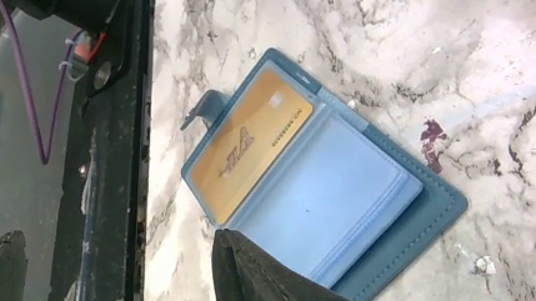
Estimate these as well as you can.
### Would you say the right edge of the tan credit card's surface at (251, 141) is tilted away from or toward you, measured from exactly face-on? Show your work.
Normal (right, down, forward): [-0.67, -0.32, -0.67]
Result: Toward me.

